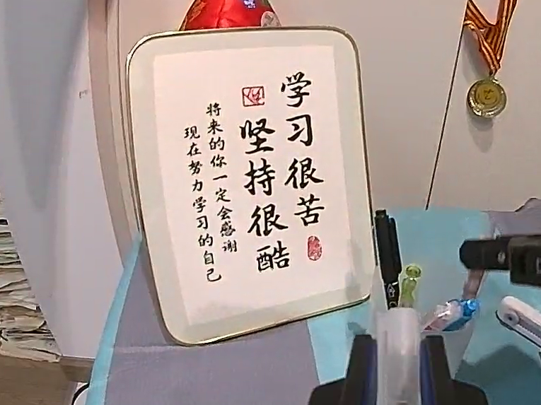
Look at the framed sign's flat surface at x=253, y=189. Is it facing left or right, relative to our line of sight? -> Right.
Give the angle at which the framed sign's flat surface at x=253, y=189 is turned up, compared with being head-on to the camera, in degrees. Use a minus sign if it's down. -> -2
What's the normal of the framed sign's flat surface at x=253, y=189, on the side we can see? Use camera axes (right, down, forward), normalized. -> x=0.26, y=0.06, z=-0.96
